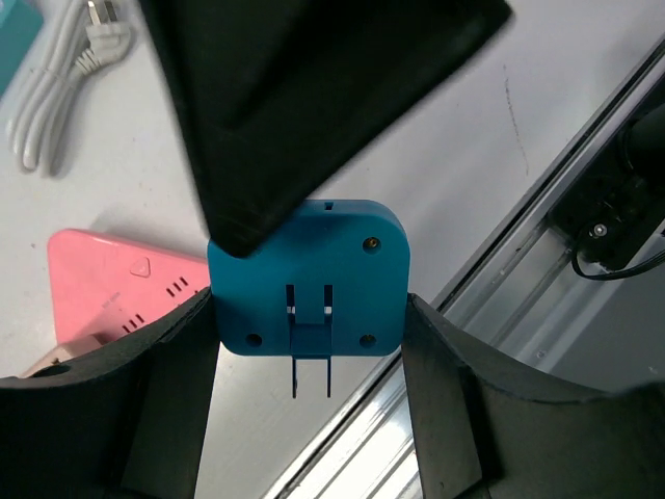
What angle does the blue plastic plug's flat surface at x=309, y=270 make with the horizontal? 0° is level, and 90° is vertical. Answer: 29 degrees
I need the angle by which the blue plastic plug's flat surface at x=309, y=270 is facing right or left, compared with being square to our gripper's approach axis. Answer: 0 degrees
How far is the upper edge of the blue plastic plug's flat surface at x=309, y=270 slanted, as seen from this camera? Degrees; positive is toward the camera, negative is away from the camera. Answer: 24
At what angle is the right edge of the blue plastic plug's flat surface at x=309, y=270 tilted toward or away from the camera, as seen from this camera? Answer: toward the camera by 4 degrees
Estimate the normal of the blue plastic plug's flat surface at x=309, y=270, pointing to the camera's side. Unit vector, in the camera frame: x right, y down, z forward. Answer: [-0.02, 0.35, -0.94]
